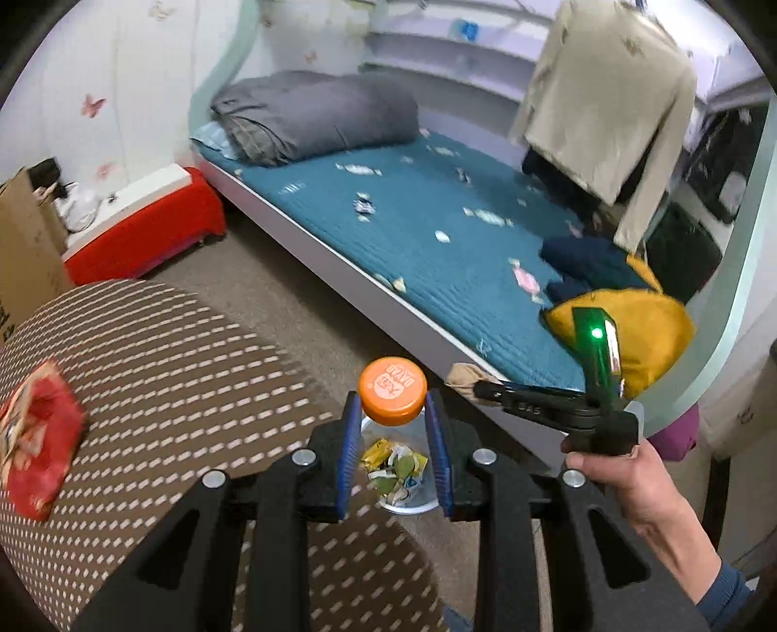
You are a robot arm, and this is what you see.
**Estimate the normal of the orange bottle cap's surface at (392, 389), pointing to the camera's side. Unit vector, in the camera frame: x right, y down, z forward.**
[-0.07, -0.63, -0.77]

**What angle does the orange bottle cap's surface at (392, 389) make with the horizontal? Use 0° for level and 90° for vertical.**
12 deg

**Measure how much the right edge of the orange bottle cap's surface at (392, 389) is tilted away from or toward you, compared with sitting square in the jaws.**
toward by 4 deg

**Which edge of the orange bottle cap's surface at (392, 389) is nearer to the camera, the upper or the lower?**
lower

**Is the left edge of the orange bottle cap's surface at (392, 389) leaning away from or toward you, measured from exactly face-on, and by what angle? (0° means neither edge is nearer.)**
away by 4 deg

